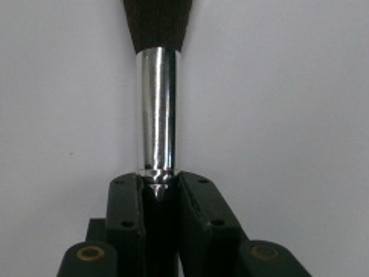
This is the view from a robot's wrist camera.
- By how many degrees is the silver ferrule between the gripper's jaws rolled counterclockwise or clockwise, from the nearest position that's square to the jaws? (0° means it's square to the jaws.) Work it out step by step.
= Ends: upper (x=154, y=47); lower (x=159, y=174)
Axis, lower to upper (right, down, forward): [-0.04, -1.00, 0.03]
Fingers: [-0.17, -0.18, 0.97]
Result: 3 deg counterclockwise
